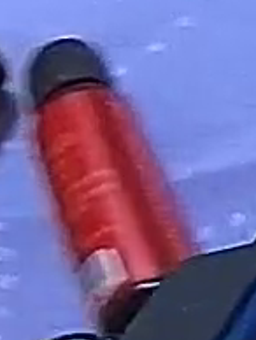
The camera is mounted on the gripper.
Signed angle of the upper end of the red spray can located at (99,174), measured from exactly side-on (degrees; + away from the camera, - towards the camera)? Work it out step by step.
Ends: upper (50,43); lower (156,302)
Axis, lower to upper (right, down, forward): (-0.28, -0.63, 0.72)
Result: 47
